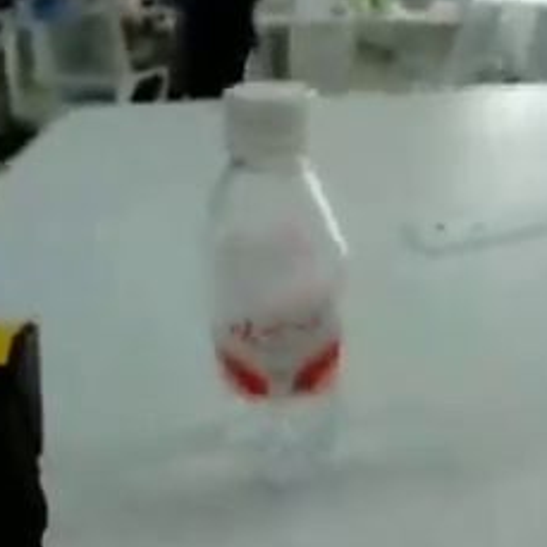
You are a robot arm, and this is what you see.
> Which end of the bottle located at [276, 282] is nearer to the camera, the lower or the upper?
upper
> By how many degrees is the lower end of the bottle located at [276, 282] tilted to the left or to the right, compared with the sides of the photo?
right by 5°
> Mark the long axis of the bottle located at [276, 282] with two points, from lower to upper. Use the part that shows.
[297, 480] and [263, 81]
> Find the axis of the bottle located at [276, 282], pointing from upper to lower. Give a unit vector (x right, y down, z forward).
(0.07, 0.92, 0.38)
